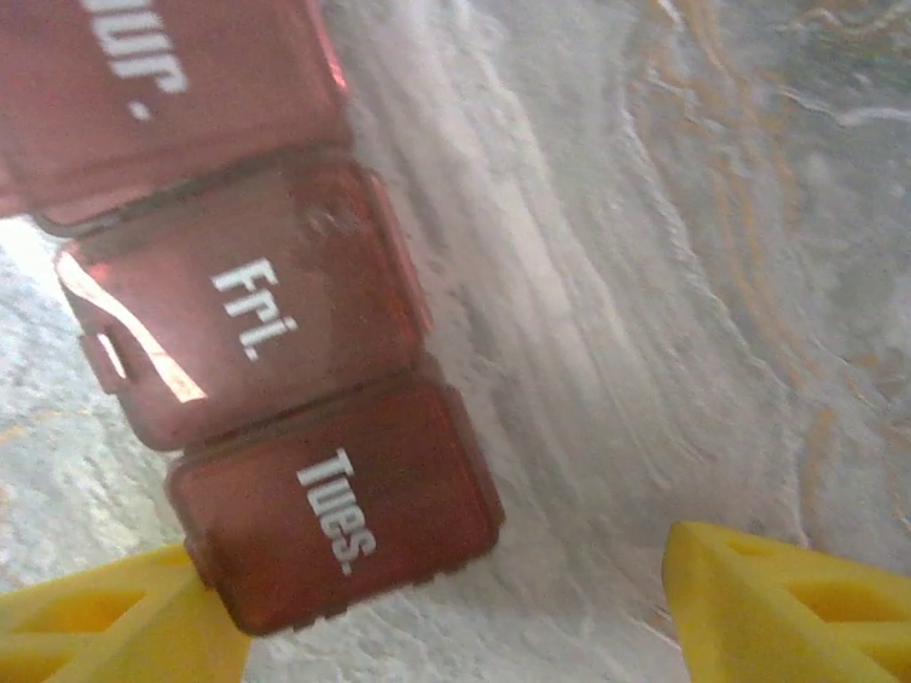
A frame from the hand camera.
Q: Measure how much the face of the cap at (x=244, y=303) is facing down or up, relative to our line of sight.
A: 2 degrees down.
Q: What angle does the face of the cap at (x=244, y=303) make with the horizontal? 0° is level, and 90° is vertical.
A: 5 degrees.
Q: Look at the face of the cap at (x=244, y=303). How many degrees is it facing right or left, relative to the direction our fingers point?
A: 7 degrees right.
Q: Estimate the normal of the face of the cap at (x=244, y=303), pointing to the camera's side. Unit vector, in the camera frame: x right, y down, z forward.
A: [0.10, 0.10, -0.99]
